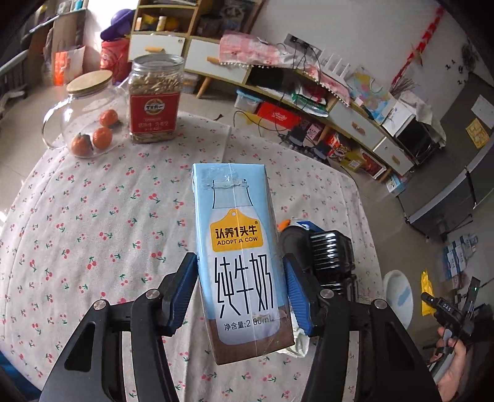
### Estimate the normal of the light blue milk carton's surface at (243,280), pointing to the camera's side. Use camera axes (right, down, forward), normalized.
(0.14, -0.29, -0.95)

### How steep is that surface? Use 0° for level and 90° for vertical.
22°

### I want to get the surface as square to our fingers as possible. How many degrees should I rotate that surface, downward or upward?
Turn it downward by 30°

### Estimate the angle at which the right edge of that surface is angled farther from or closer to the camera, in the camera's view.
Farther from the camera by 7°

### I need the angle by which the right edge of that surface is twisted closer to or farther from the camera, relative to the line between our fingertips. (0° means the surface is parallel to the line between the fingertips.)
Farther from the camera by 5°

